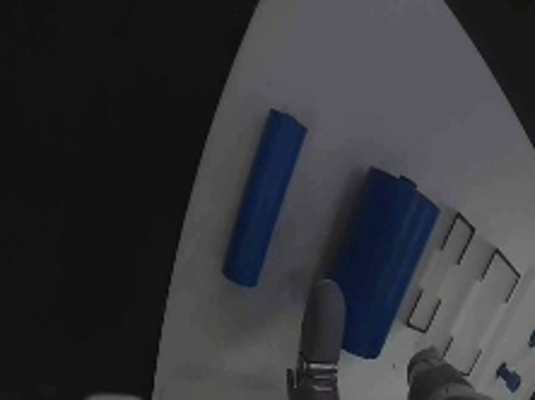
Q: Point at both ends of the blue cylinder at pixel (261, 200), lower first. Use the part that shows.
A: (238, 284) and (289, 115)
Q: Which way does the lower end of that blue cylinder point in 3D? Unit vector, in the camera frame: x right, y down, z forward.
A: (-0.34, 0.94, 0.08)
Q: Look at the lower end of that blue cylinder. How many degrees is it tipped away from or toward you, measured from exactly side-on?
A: away by 5 degrees
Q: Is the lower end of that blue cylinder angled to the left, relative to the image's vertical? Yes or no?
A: yes
